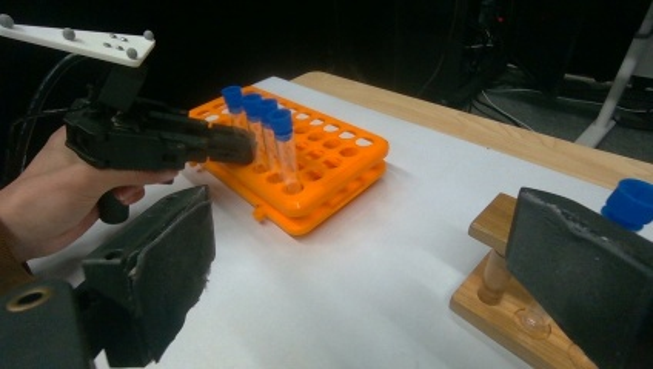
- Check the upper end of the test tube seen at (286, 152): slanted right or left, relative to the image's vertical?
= left
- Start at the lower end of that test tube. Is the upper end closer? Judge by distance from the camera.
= yes
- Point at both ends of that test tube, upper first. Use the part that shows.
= (279, 109) and (293, 193)
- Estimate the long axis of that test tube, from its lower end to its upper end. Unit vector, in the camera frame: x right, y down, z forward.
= (-0.05, -0.73, -0.68)
